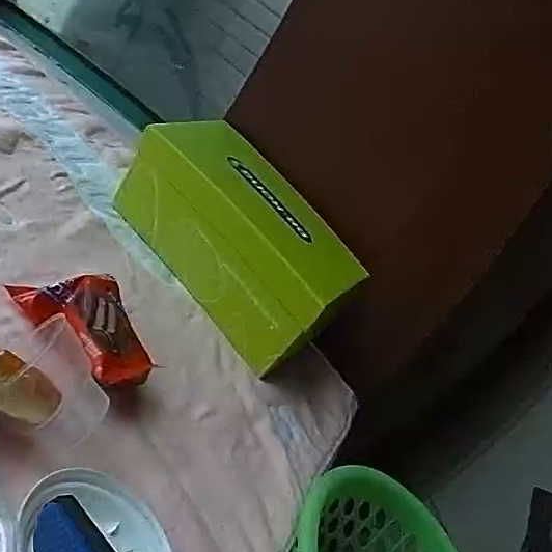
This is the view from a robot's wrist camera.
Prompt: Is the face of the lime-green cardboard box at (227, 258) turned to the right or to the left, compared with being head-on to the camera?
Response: left

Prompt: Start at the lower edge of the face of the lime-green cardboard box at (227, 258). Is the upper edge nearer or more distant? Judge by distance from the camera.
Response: nearer

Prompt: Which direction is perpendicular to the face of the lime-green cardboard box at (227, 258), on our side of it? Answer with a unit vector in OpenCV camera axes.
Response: [-0.41, 0.18, -0.89]

